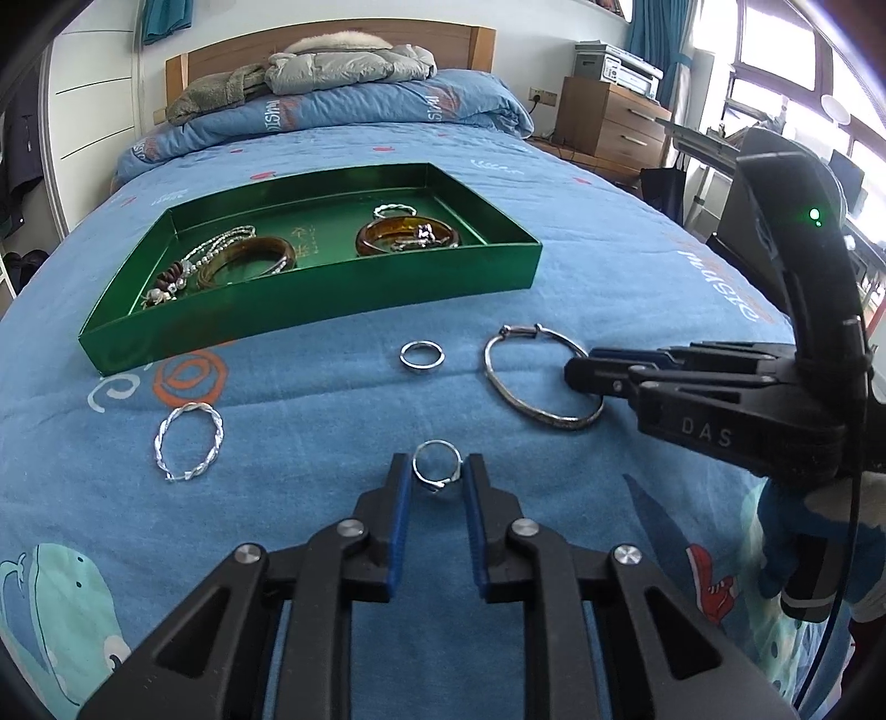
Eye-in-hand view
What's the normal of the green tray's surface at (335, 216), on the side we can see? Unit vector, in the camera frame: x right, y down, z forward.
(0.08, -0.74, -0.67)
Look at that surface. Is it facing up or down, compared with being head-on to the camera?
Up.
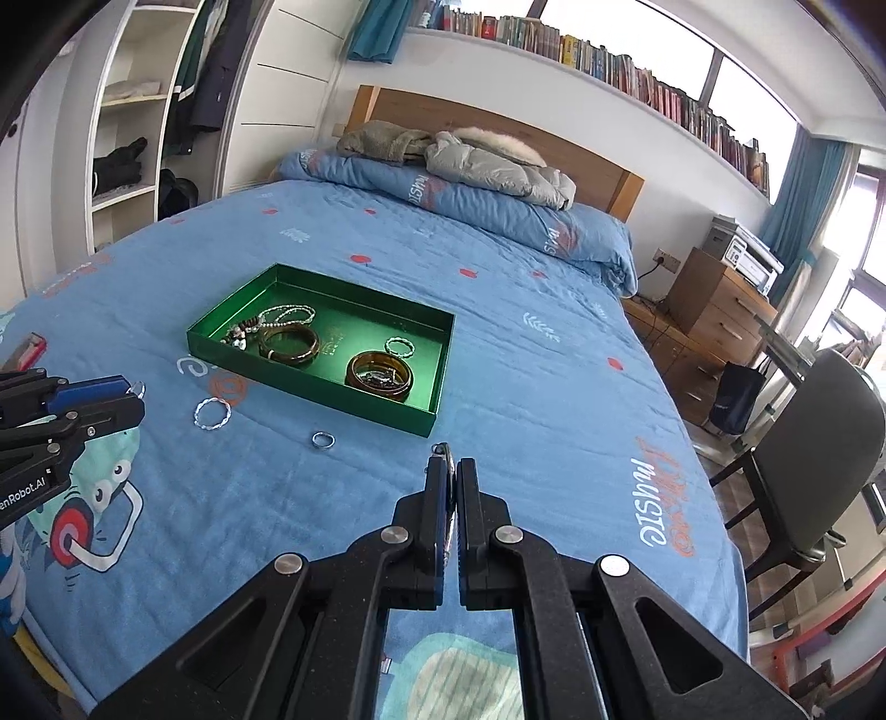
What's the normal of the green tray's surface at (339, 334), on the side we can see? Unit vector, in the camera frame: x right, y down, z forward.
(0.29, -0.77, -0.56)
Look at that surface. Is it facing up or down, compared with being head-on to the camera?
Up.
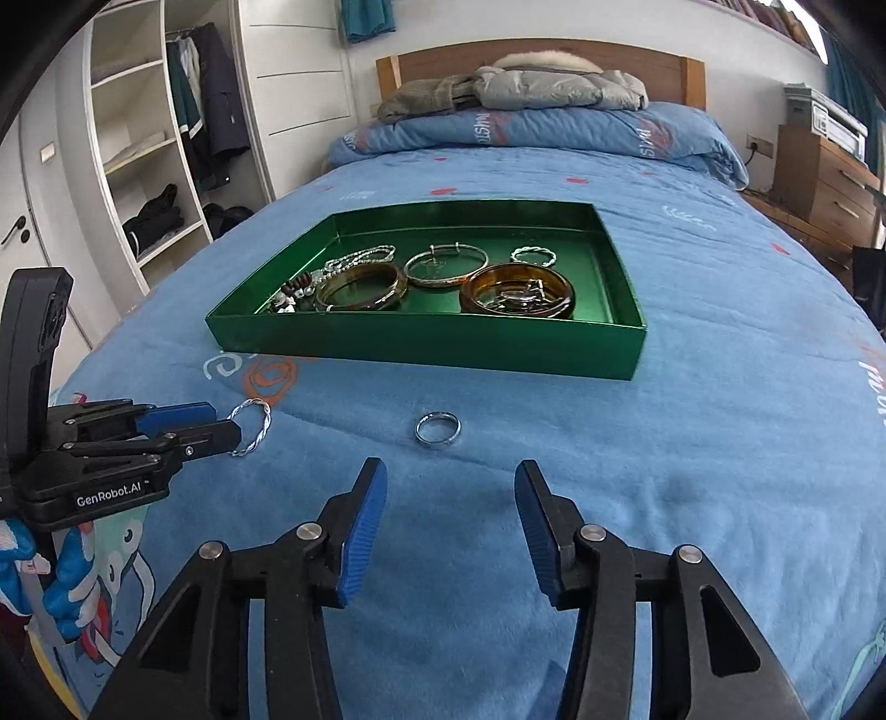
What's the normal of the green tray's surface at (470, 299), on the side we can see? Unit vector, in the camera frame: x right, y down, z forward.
(-0.09, -0.81, -0.58)
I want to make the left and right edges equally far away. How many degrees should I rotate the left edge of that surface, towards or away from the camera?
Turn it towards the camera by 6 deg.
